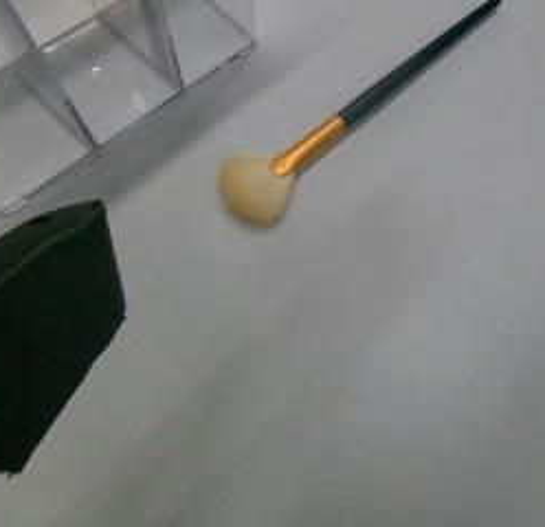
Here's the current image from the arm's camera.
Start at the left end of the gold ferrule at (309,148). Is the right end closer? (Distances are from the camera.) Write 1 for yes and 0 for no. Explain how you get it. Ends: right (344,123); left (275,173)
Axis, left to right (right, down, forward): x=0.76, y=-0.61, z=0.22
Result: 0
